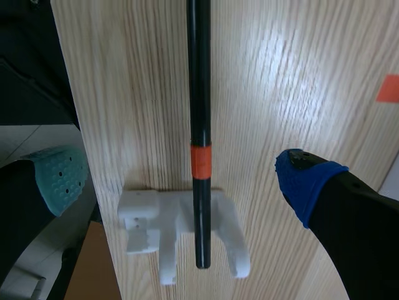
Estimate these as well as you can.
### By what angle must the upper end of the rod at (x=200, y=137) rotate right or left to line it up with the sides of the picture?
turn it 1° right

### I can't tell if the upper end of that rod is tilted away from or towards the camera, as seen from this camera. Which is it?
towards the camera

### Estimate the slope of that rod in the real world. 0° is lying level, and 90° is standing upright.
6°

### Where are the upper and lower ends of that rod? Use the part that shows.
(x=197, y=0) and (x=204, y=268)

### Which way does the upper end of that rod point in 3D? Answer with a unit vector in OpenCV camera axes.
(-0.03, -0.90, -0.44)

